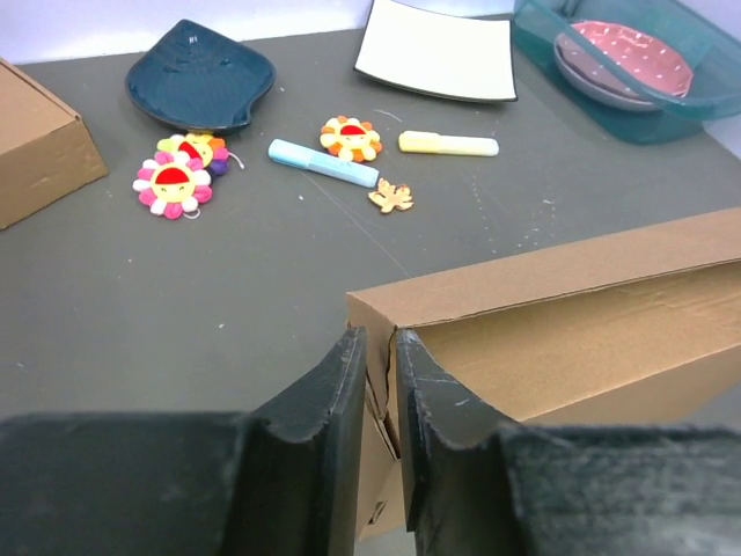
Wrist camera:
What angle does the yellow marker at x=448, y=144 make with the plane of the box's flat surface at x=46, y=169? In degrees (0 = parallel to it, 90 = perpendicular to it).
46°

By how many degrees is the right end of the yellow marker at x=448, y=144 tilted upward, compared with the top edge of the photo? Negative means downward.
-4

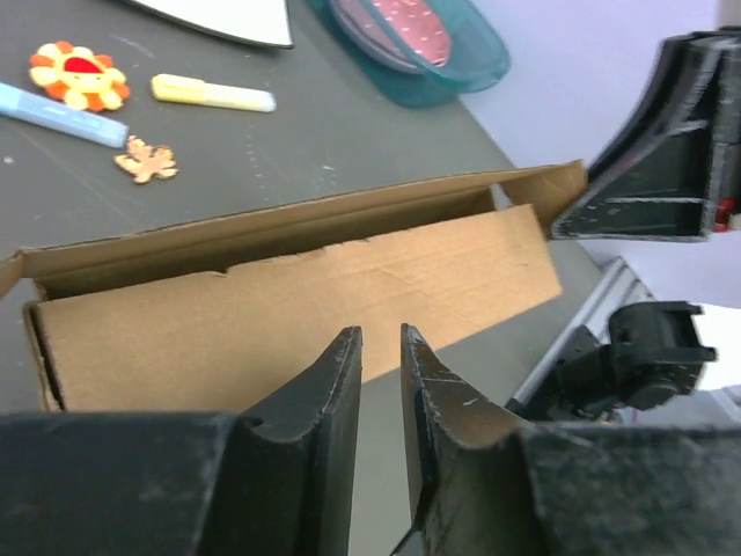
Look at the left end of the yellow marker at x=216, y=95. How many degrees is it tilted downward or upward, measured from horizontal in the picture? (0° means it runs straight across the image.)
9° up

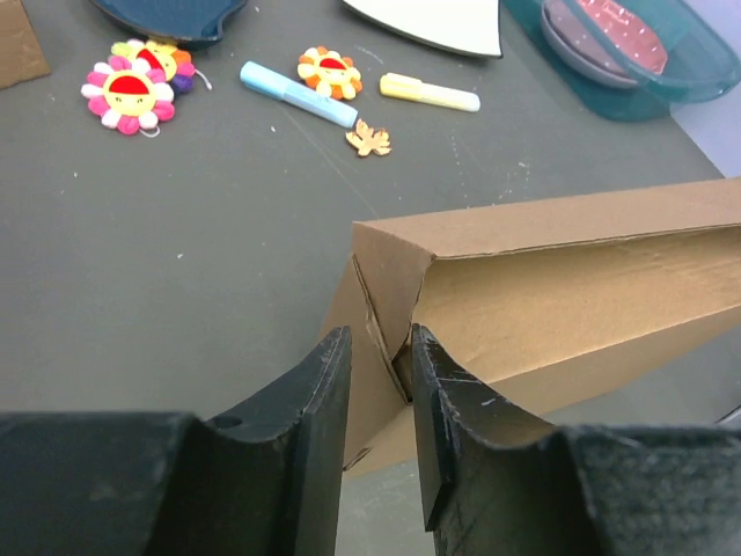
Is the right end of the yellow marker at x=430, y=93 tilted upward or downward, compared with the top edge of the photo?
down

